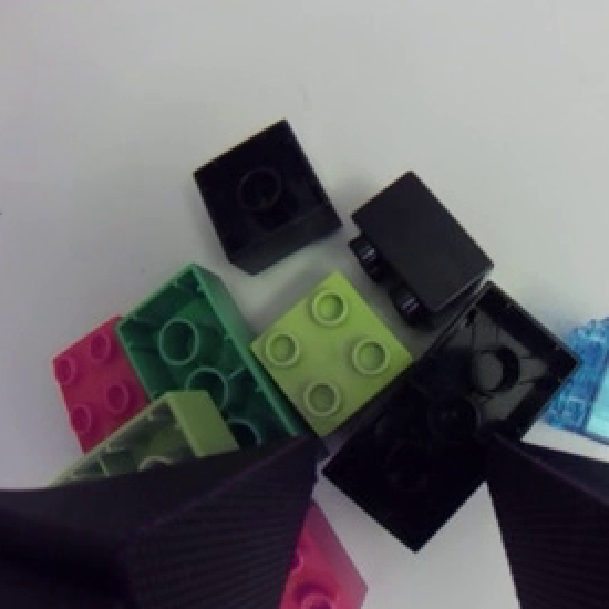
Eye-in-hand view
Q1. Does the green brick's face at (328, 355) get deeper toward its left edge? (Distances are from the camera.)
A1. Yep.

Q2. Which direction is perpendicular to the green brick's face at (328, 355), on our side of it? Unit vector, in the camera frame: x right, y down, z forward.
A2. [-0.23, -0.17, -0.96]

